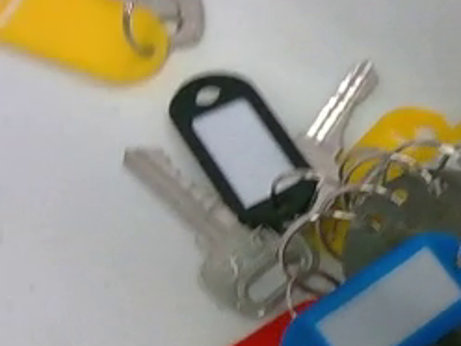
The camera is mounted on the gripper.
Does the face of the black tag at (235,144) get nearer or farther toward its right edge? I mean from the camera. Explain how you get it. Normal (right, down, forward): (-0.17, -0.55, -0.82)
Result: nearer
